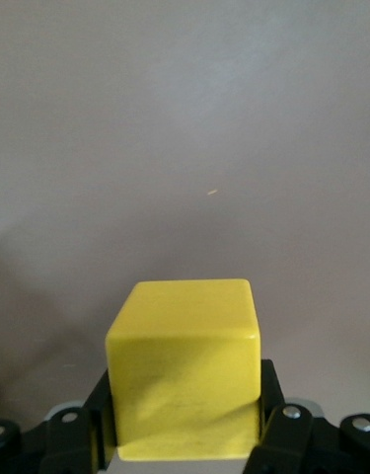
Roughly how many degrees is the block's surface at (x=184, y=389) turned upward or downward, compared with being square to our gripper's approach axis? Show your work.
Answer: Normal (right, down, forward): x=-0.11, y=0.15, z=-0.98
Fingers: x=0.07, y=-0.11, z=0.99
Result: 2° downward.
